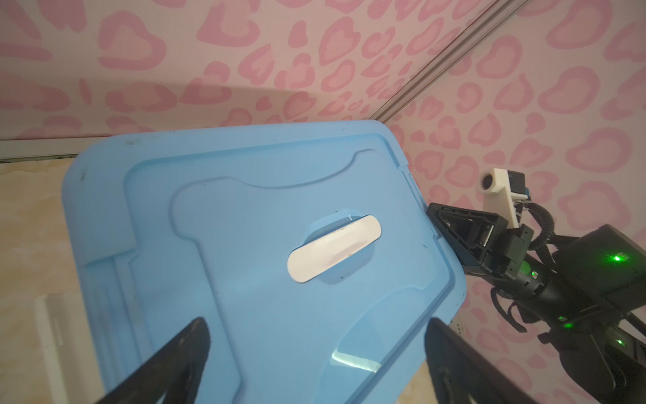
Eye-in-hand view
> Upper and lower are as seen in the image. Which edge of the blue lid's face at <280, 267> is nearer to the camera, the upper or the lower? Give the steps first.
Normal (right, down, forward): x=0.55, y=-0.36, z=-0.75
Result: Lower.
